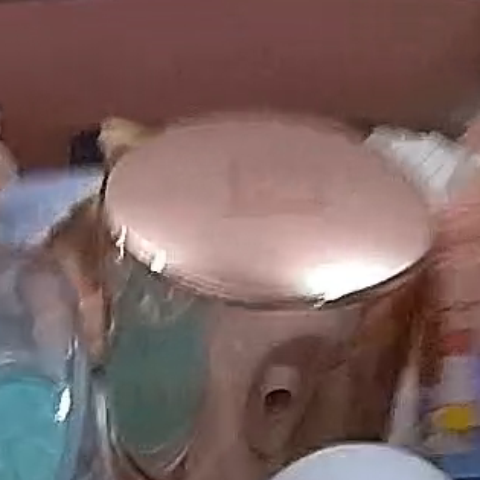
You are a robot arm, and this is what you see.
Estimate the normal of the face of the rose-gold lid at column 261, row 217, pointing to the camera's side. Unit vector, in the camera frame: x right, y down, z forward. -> x=0.07, y=-0.74, z=-0.66
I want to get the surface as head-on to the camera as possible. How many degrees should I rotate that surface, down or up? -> turn it 50 degrees down
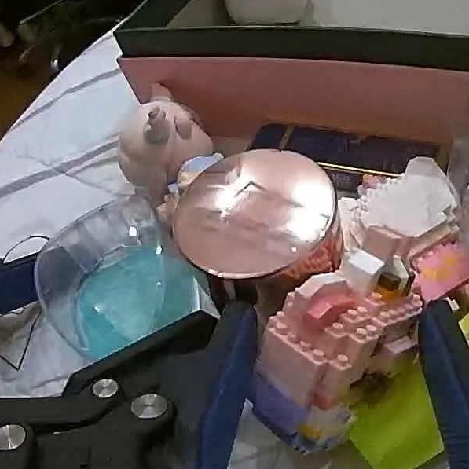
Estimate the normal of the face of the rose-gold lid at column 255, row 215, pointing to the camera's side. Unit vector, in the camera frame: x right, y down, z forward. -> x=-0.26, y=-0.56, z=-0.78
